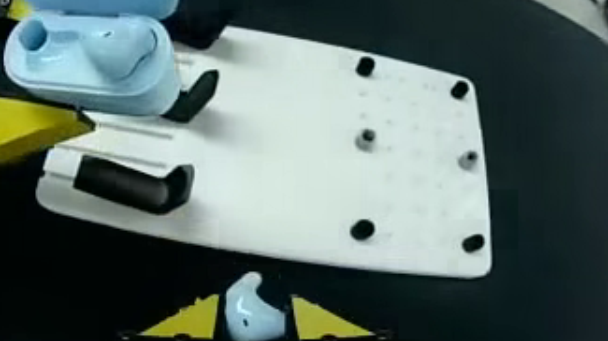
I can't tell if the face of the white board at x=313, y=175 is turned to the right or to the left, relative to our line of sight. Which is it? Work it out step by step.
Normal (right, down, forward): x=0.20, y=-0.36, z=-0.91
Result: To the right
